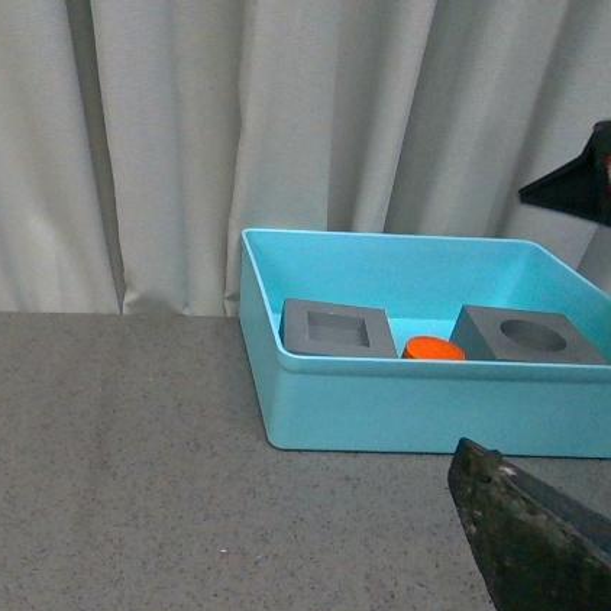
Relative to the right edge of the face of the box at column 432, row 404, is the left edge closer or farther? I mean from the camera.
closer

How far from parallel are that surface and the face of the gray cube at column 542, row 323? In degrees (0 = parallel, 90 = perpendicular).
86 degrees

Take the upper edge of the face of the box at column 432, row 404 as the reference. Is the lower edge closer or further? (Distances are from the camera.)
further

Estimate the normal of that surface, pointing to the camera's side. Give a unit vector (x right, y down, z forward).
[0.20, 0.57, -0.80]

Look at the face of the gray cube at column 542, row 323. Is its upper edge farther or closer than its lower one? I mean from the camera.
farther

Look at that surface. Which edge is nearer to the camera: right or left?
left

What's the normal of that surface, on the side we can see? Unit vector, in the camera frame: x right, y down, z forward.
[0.17, -0.86, -0.48]

